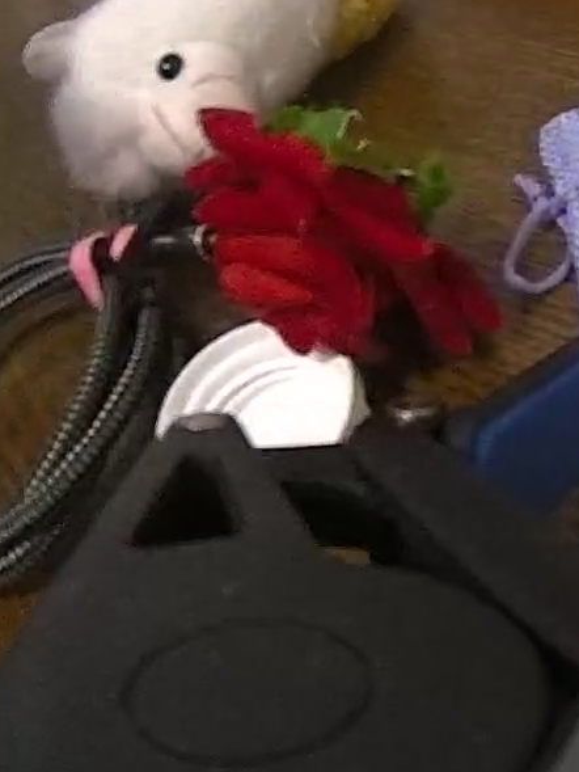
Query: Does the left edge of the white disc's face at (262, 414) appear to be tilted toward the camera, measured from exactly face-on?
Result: no
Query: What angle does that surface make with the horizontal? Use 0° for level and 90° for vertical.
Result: 4°
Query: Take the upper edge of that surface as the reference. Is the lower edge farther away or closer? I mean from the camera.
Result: closer
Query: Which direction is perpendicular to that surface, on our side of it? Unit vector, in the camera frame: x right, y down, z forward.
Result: (-0.44, -0.54, -0.72)
